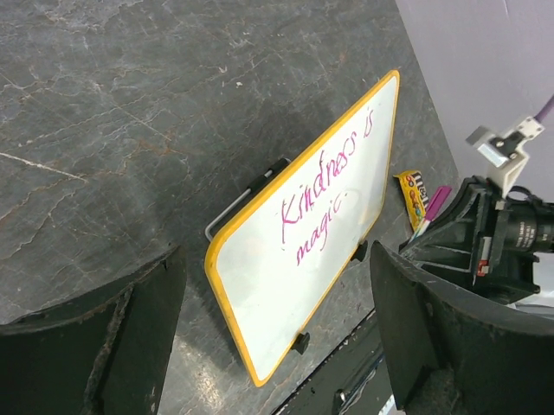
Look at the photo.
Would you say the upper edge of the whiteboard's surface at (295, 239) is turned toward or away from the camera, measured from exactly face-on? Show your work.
Normal (right, down, forward): x=0.82, y=0.32, z=-0.48
Result: Toward
